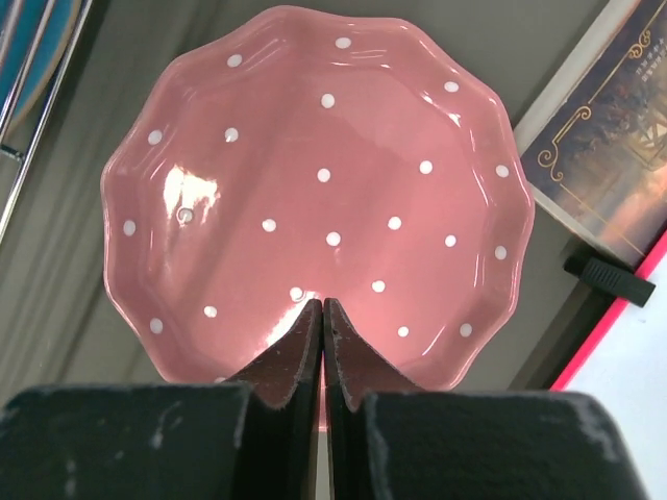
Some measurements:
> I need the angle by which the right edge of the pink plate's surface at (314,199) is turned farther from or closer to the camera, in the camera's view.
4 degrees farther from the camera
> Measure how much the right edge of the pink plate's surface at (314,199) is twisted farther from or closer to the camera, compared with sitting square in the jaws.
5 degrees farther from the camera
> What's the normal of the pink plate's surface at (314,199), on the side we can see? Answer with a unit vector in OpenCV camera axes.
[0.11, 0.23, -0.97]
